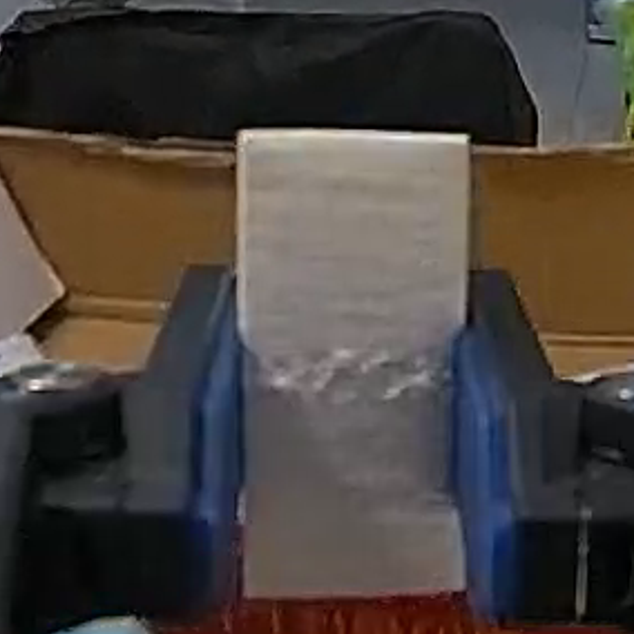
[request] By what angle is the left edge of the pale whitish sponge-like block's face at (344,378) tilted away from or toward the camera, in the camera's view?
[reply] 1° away from the camera
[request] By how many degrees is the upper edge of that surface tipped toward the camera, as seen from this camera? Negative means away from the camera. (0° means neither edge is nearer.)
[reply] 6
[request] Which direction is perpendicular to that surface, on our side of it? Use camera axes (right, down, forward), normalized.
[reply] (-0.04, 0.07, -1.00)
